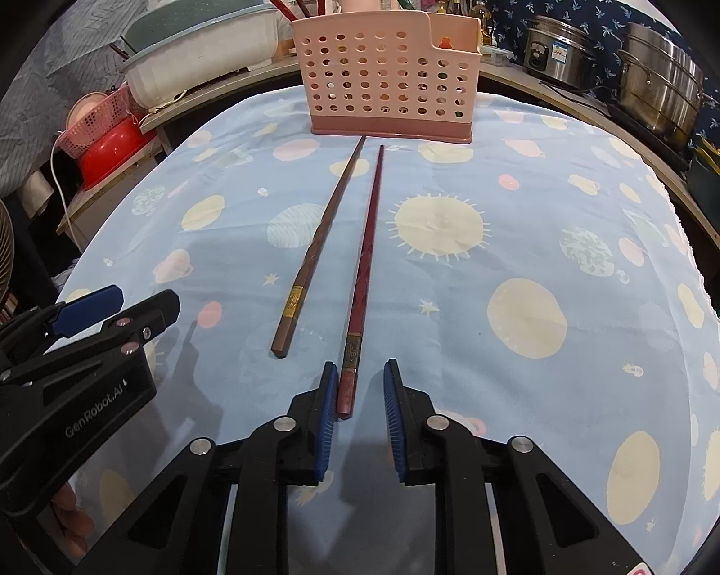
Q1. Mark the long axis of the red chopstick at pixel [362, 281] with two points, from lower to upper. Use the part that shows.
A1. [342, 418] and [382, 144]

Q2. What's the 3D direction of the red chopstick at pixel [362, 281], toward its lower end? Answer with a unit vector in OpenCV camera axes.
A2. [-0.12, 0.80, -0.58]

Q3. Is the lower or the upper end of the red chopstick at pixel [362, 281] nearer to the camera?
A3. lower

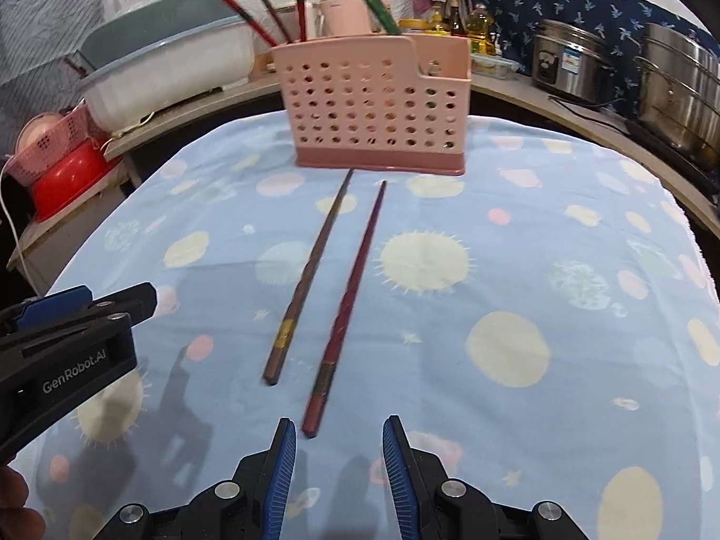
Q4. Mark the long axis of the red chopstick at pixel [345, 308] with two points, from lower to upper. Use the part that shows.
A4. [306, 437] and [385, 181]

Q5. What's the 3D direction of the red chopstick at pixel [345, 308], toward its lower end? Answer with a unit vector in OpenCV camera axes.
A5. [-0.20, 0.66, -0.72]

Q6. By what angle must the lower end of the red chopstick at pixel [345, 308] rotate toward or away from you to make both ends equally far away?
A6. turn it away from me by 48 deg

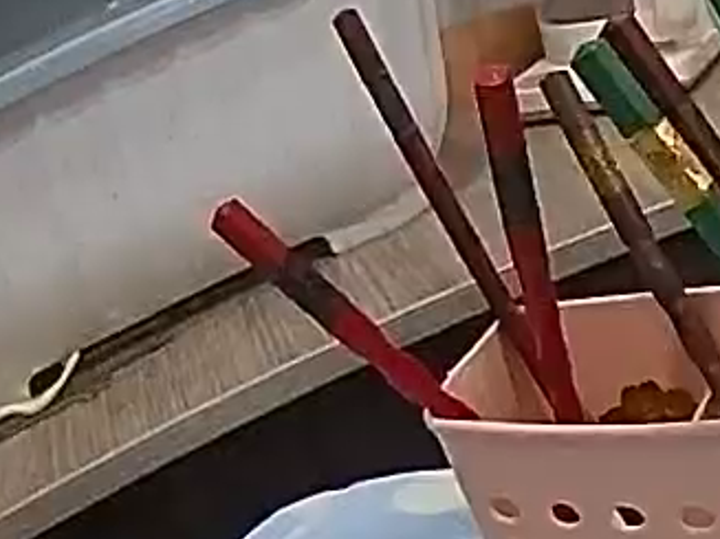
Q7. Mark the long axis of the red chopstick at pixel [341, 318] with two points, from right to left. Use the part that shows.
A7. [469, 429] and [217, 207]

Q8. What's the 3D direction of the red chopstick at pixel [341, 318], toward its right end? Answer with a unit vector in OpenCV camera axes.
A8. [0.71, 0.62, 0.34]

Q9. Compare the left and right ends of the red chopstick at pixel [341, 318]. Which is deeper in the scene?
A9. right

